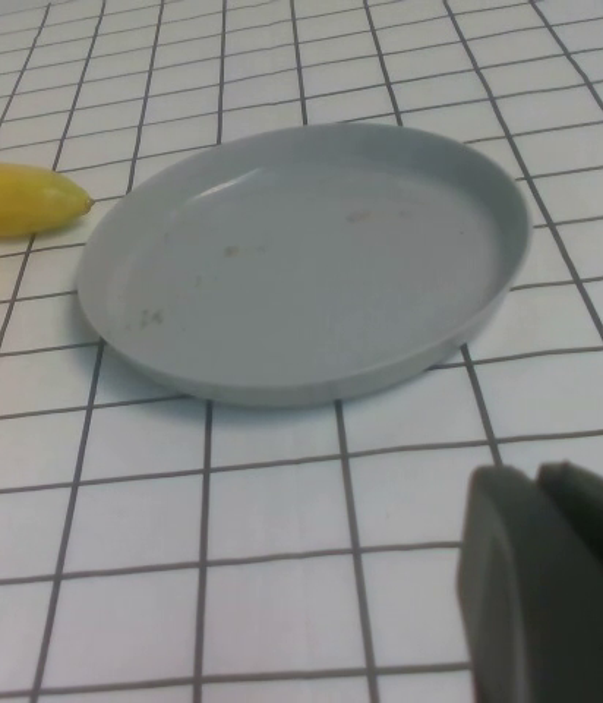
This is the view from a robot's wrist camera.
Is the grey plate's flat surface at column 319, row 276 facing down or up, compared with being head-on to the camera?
Up
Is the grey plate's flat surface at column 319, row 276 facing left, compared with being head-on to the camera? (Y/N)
Y
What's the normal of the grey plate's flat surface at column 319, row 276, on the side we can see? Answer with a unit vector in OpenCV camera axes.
(-0.13, -0.74, -0.66)
